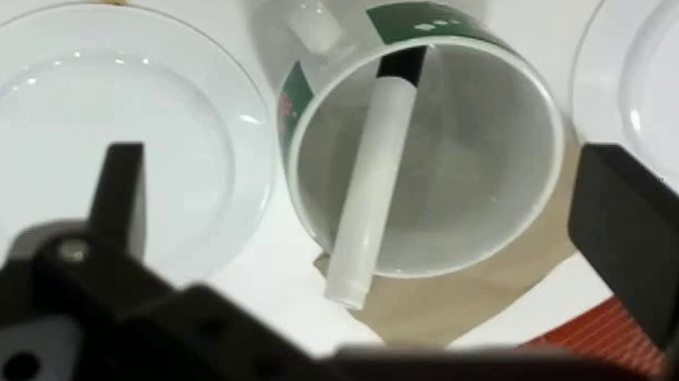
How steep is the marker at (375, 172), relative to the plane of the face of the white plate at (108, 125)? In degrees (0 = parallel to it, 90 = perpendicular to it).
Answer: 40°
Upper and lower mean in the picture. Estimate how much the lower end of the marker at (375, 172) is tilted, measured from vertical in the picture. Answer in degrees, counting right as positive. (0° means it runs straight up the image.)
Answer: -14
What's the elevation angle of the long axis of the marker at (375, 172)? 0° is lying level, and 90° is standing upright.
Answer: 40°
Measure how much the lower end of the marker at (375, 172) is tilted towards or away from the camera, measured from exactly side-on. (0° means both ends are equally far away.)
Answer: 16° towards the camera
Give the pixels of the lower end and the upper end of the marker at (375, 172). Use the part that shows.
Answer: (341, 306) and (408, 40)
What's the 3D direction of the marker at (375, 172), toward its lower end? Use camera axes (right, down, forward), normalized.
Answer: (-0.26, 0.94, -0.23)
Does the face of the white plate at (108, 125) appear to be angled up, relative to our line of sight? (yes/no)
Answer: no
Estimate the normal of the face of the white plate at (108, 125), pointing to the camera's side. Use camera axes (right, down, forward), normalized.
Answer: (0.19, 0.54, -0.82)
